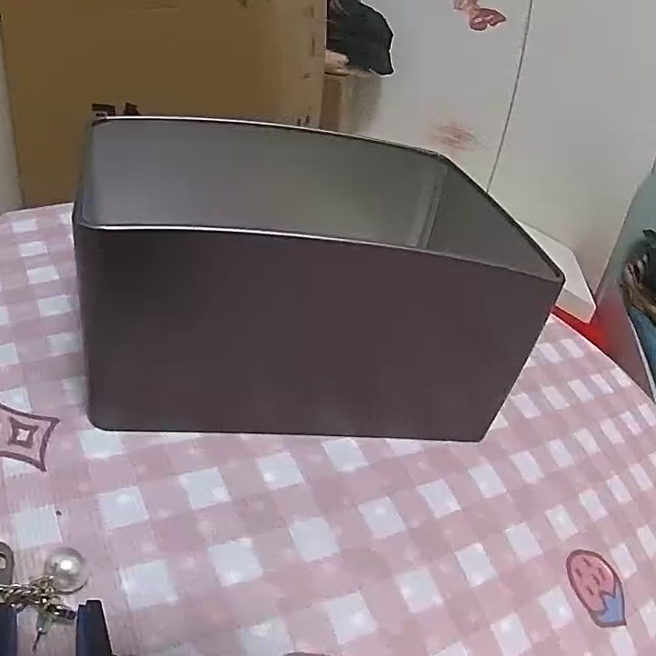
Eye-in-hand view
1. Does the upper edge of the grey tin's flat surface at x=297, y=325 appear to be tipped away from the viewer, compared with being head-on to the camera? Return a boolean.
False
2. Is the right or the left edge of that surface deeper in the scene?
Right.
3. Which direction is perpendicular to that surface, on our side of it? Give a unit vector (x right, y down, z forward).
x=0.25, y=0.61, z=-0.76
